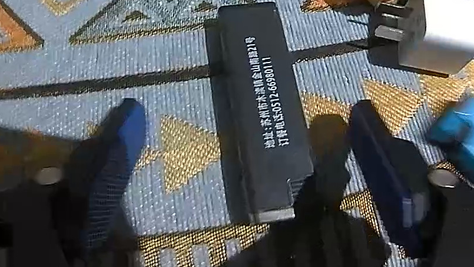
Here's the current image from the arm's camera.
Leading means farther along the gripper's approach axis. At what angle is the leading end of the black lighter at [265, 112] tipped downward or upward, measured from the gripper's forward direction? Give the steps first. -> Ends: upper [250, 2]; lower [280, 221]
Axis, lower to upper (right, down, forward): (-0.09, -0.96, 0.25)
Fingers: (0.01, -0.57, 0.82)
Result: Up by 41 degrees
